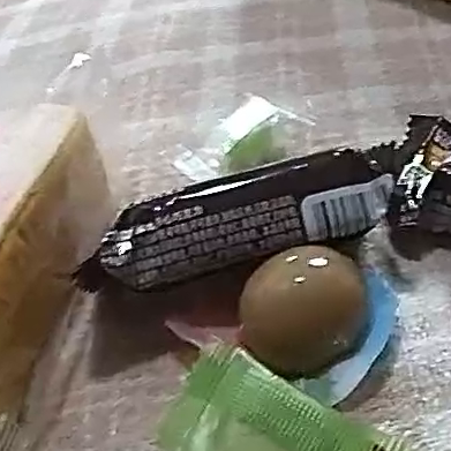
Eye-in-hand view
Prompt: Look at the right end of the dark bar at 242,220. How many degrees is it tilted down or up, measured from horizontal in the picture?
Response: up by 15 degrees

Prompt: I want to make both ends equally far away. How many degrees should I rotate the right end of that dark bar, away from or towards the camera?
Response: turn it towards the camera by 2 degrees

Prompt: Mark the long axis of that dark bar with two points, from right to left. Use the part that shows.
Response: 405,179 and 83,268

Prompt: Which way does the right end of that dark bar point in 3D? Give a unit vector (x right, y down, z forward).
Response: (0.97, -0.25, 0.01)

